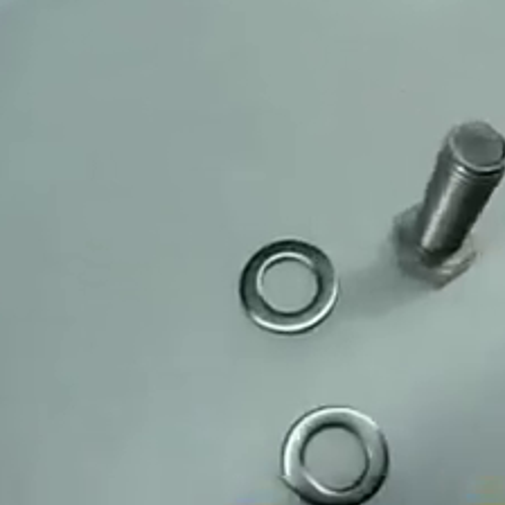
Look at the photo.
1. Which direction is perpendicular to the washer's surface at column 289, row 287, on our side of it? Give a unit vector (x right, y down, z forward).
x=-0.13, y=-0.41, z=-0.90
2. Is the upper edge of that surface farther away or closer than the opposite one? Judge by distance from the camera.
Farther away.
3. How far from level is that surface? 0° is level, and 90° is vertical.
1 degree.
